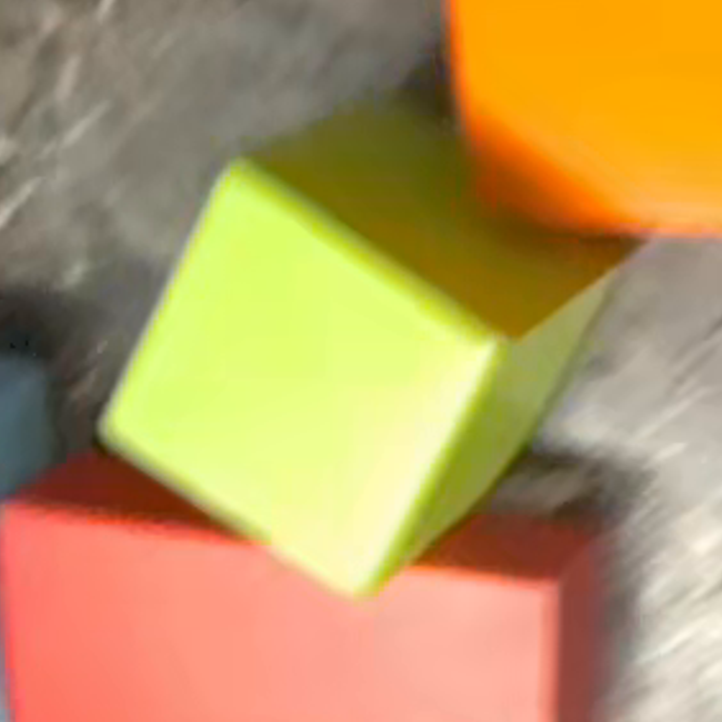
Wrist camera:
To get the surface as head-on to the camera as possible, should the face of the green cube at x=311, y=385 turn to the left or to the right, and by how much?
turn it right by 31 deg
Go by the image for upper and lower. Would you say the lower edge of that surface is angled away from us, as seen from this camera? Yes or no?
yes
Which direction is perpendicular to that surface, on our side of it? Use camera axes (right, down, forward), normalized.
x=-0.46, y=0.33, z=-0.82
